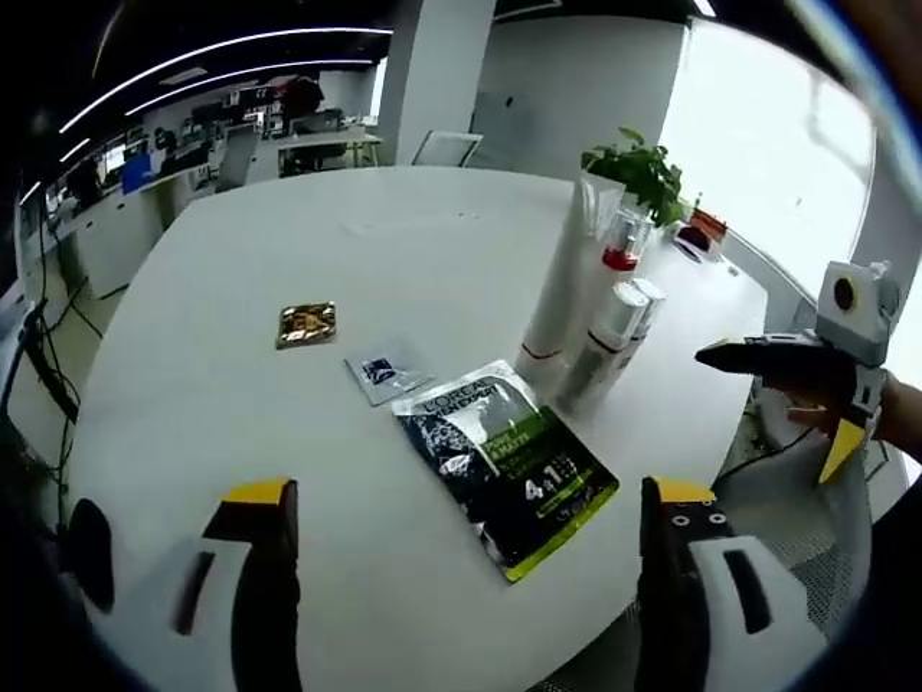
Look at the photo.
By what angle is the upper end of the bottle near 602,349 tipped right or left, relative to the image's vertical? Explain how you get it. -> Ends: upper 631,284; lower 568,412
Result: right by 26°
